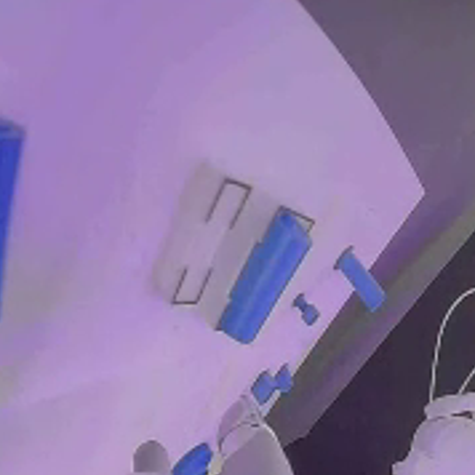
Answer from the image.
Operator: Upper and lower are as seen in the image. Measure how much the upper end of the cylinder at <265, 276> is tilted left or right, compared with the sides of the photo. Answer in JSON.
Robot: {"direction": "right", "degrees": 30}
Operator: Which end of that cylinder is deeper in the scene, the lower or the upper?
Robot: lower
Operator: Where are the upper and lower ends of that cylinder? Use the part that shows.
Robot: <302, 215> and <230, 337>
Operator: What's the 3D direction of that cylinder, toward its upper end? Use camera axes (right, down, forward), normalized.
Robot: [0.51, -0.81, -0.29]
